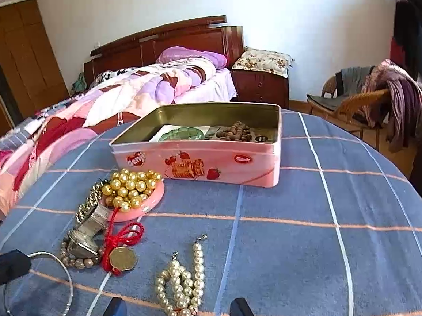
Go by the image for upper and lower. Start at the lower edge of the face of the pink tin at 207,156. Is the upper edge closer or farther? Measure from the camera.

closer

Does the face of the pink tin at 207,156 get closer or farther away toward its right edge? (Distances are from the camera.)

closer

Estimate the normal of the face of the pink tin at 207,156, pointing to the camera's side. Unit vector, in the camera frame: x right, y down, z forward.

x=-0.28, y=0.44, z=-0.86

